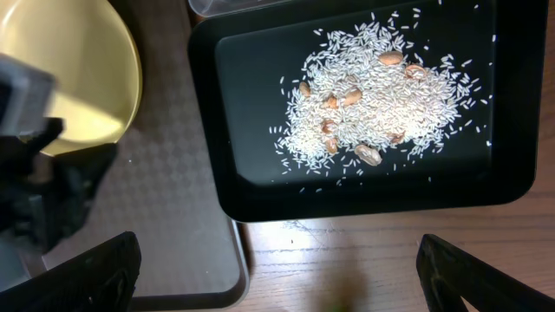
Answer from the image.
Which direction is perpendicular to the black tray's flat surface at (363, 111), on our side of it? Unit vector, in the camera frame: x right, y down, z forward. (-0.13, 0.27, -0.95)
